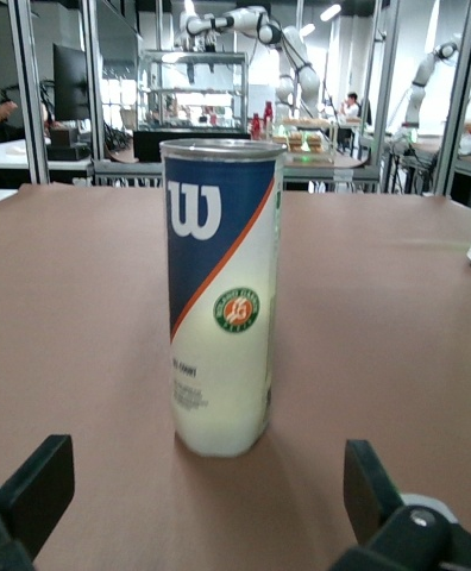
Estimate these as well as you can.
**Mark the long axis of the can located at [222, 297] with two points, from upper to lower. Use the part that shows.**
[223, 139] and [221, 456]

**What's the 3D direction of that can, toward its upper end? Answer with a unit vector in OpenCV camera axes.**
(0.02, -0.92, -0.39)

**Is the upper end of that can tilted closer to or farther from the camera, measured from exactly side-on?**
closer to the camera

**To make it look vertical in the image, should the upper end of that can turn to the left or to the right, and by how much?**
0 degrees

